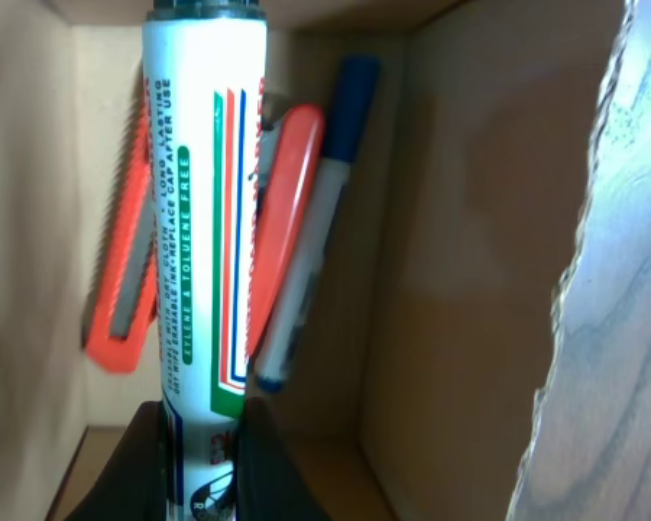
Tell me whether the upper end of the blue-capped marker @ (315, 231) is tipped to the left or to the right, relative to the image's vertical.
to the right
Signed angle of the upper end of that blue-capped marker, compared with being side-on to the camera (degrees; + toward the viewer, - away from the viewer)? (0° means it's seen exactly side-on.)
6
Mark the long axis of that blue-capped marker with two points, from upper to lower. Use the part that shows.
(366, 55) and (267, 391)
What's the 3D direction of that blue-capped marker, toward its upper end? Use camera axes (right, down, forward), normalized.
(0.28, -0.95, -0.15)
